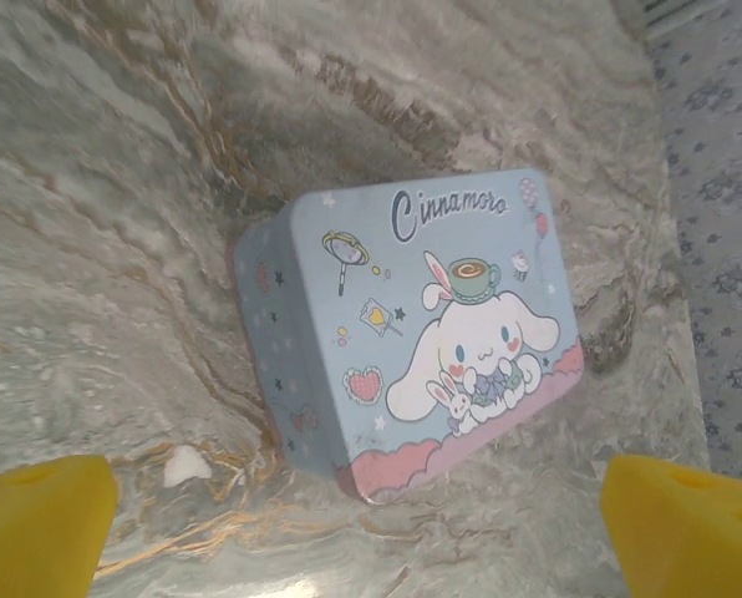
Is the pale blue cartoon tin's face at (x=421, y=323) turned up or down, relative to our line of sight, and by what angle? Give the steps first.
Normal (right, down, forward): (0.60, -0.10, -0.79)
Result: Up by 5 degrees
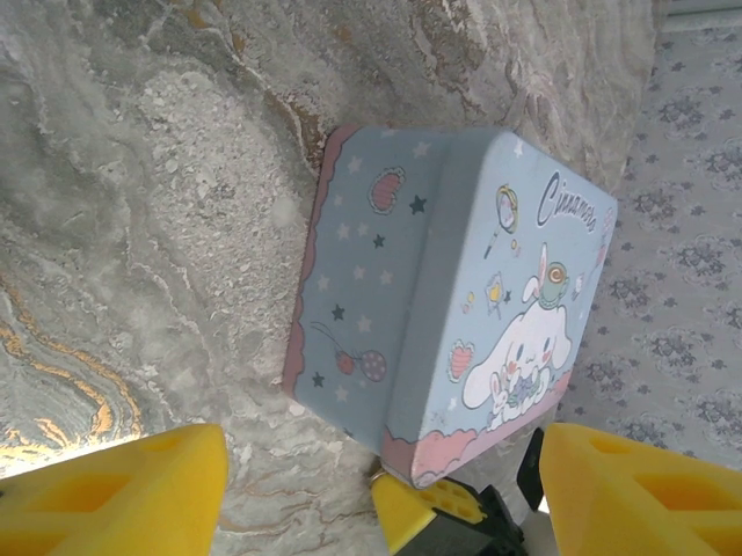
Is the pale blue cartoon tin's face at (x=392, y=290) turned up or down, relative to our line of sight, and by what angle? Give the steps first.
Normal (right, down, forward): (-0.67, -0.02, -0.74)
Result: 0 degrees
